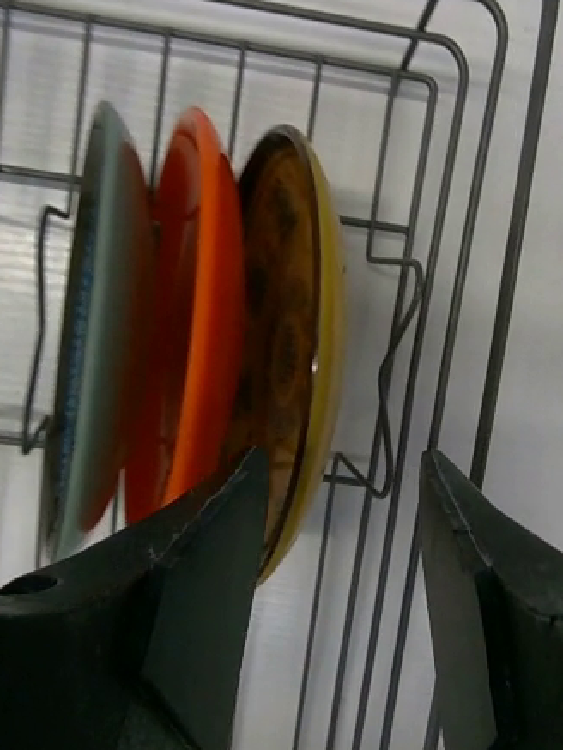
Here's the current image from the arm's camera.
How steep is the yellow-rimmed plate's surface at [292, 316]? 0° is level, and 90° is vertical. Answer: 62 deg
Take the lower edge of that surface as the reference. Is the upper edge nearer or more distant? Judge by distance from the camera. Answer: more distant
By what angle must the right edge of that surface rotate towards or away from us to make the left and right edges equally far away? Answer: turn it away from us by 64 deg
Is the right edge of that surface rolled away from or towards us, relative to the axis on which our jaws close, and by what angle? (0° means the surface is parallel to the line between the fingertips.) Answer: towards by 56 deg
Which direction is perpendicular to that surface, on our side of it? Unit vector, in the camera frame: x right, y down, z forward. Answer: [-0.90, -0.07, -0.44]
